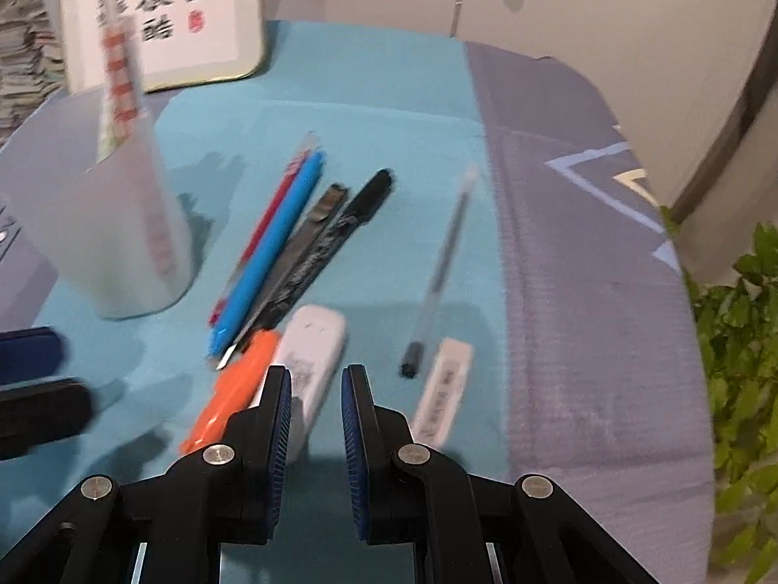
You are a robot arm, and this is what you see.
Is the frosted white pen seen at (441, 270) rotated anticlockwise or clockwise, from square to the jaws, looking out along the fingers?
Clockwise

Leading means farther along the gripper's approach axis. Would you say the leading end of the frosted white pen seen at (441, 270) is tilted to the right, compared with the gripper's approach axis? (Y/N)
Y

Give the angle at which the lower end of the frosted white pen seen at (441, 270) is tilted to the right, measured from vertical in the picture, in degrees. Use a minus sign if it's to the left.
-17

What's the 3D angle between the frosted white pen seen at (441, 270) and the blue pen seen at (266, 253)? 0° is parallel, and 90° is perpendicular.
5°

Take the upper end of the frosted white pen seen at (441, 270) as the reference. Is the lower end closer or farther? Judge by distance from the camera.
Closer

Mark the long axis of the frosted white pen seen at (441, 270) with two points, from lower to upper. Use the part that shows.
(405, 377) and (472, 163)

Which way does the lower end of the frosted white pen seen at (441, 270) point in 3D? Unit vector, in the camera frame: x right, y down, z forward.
x=-0.32, y=0.78, z=-0.54

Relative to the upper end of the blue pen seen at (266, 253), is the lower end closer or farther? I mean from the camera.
Closer

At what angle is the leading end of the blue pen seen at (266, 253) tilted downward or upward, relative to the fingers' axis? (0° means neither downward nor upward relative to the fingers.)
40° up

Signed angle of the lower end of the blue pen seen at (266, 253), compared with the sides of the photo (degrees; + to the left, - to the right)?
29

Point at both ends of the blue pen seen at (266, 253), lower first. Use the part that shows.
(211, 357) and (323, 152)

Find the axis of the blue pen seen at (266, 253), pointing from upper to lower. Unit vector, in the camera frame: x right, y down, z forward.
x=-0.25, y=0.80, z=-0.55

